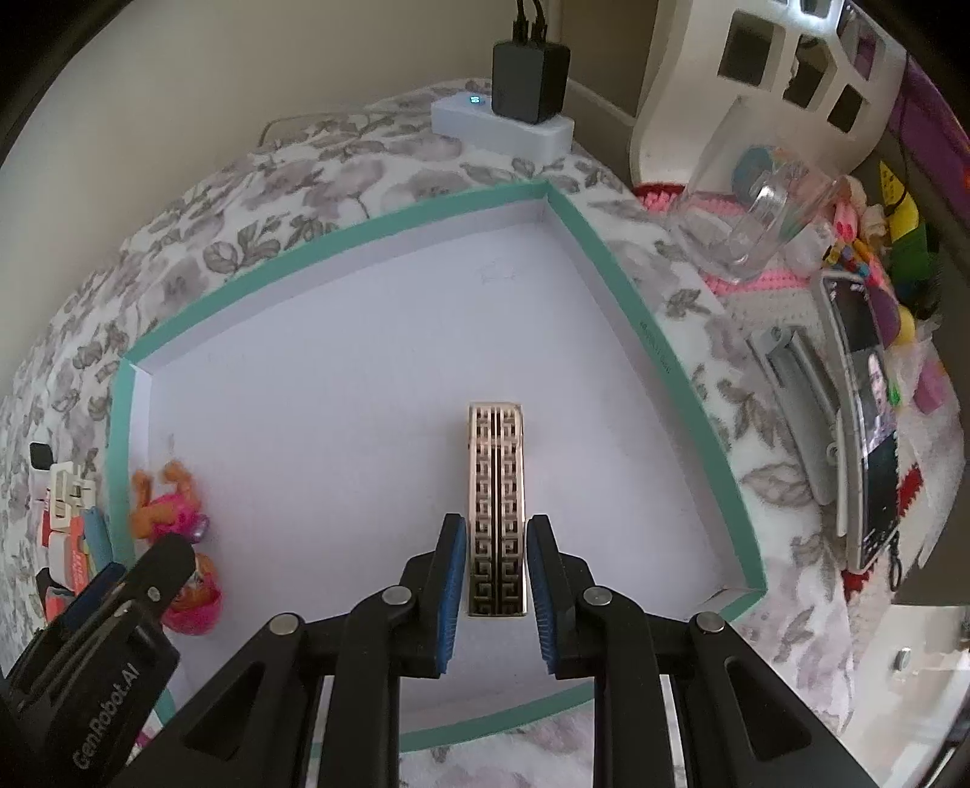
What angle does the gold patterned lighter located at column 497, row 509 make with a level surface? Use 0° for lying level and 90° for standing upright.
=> 3 deg
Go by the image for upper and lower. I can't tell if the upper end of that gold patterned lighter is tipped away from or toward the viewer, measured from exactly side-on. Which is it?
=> Away
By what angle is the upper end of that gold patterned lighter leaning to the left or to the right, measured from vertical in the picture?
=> 0 deg
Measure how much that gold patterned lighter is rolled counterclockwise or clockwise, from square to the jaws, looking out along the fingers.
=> 0 deg
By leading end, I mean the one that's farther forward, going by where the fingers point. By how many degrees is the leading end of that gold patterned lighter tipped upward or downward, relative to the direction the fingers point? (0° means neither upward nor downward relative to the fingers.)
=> 53 deg up
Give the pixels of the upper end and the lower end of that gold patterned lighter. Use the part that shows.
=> column 497, row 402 and column 497, row 616
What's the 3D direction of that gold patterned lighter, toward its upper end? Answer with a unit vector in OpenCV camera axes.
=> x=0.01, y=-0.89, z=0.45
